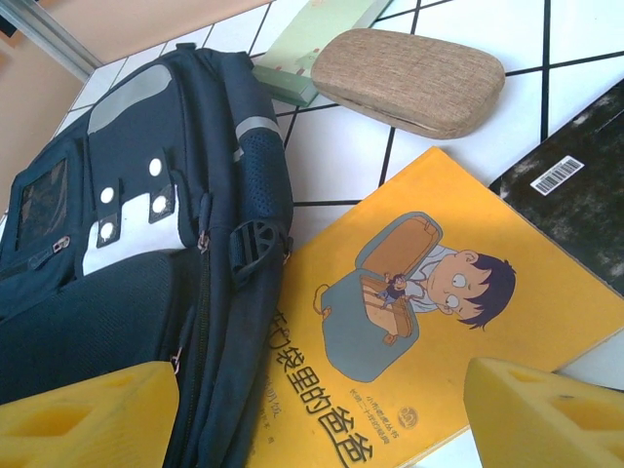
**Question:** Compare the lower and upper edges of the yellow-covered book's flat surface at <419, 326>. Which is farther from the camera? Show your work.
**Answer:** Normal (right, down, forward): (-0.47, -0.48, -0.74)
Result: Upper

